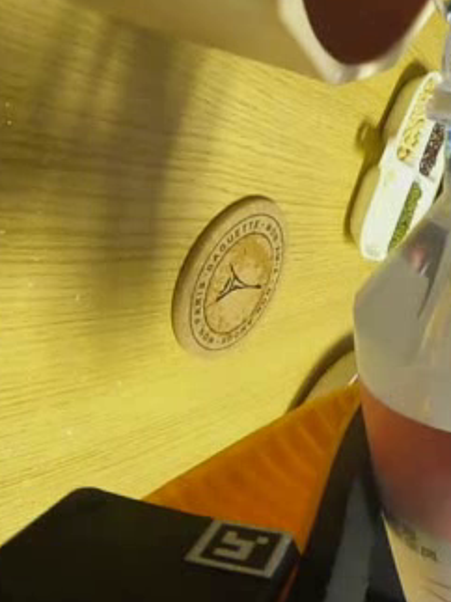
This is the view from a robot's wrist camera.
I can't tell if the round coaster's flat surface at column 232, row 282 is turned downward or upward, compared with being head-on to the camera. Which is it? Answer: Down.
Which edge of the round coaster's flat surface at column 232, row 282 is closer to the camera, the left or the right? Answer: Left.
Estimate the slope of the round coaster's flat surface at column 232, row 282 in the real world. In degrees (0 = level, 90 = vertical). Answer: 2°.
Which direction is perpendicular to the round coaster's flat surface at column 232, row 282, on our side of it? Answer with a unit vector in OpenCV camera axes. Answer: x=0.78, y=0.32, z=-0.54
